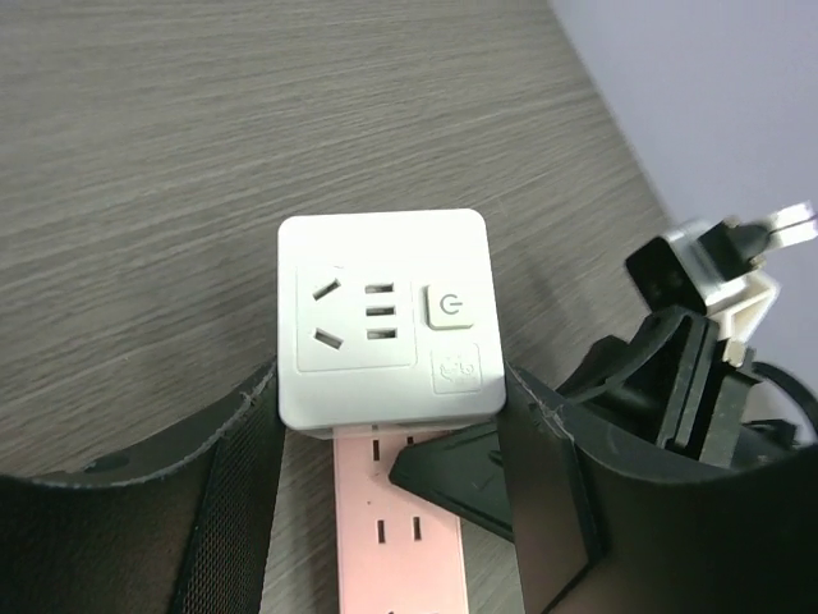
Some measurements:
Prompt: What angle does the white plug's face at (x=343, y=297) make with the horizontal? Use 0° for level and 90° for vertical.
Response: 27°.

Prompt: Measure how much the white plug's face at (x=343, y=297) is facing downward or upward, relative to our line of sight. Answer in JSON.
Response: {"direction": "up", "degrees": 18}

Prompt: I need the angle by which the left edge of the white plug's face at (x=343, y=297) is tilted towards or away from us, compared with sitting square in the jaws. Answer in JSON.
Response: {"direction": "towards", "degrees": 2}

